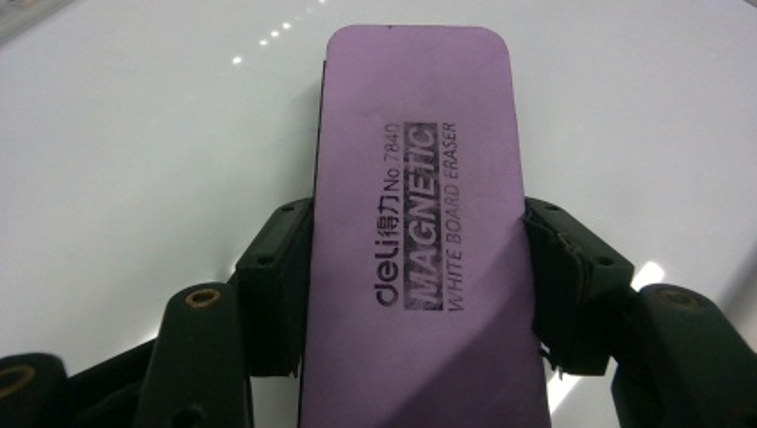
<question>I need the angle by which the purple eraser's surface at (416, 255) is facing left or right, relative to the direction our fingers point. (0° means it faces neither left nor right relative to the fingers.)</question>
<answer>Right by 1°.</answer>
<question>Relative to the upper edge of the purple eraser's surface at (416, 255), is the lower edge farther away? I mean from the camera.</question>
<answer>Nope.</answer>
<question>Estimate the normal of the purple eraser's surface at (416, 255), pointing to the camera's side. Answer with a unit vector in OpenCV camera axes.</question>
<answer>(0.01, -0.32, -0.95)</answer>
